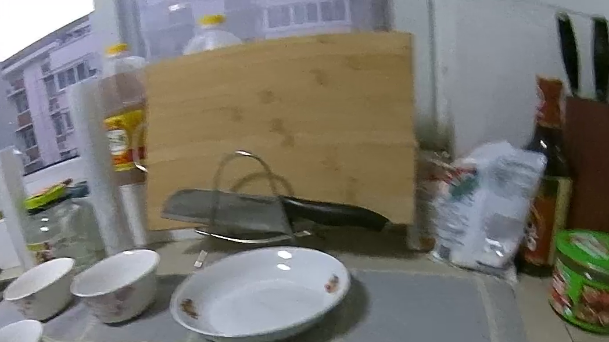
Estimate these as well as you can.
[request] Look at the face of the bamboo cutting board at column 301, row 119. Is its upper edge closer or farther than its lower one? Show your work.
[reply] Normal (right, down, forward): [-0.21, -0.09, -0.97]
Result: farther
